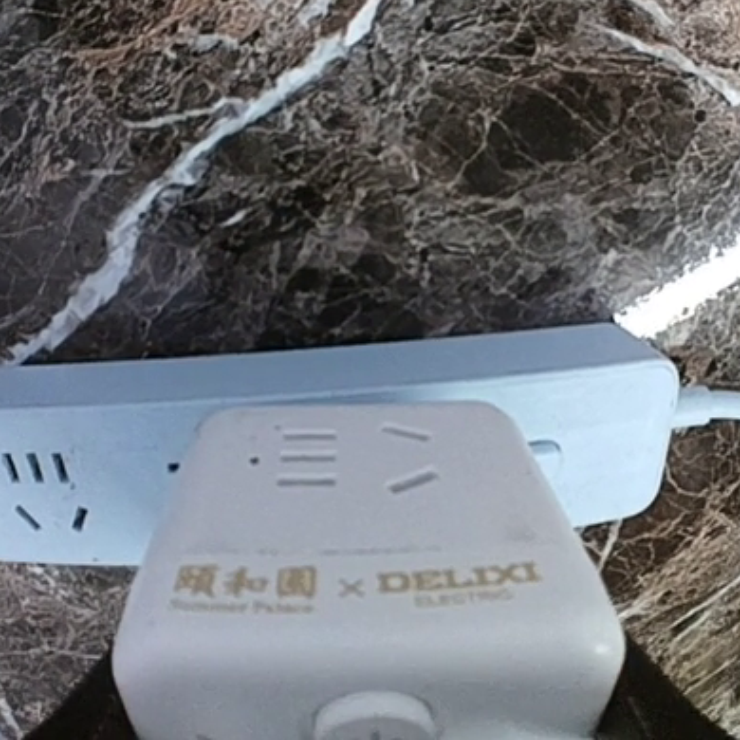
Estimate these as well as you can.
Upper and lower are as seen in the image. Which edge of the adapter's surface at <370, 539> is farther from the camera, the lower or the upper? The upper edge.
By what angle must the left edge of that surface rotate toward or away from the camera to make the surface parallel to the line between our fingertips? Turn it away from the camera by 1 degree.
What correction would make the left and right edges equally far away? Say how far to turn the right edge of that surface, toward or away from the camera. Turn it toward the camera by 1 degree.
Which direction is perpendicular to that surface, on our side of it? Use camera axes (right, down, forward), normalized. [0.01, -0.92, -0.40]
